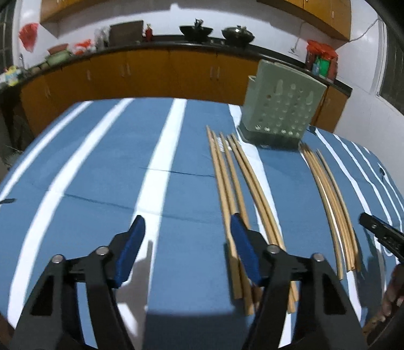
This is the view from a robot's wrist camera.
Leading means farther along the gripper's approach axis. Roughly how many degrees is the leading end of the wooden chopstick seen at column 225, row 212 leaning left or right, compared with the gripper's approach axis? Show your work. Ends: upper column 207, row 126; lower column 237, row 299
Axis, lower to upper (right, down, forward): x=-0.08, y=-0.73, z=0.68
Fingers: x=-0.09, y=-0.27, z=0.96
Result: Left by 1 degree
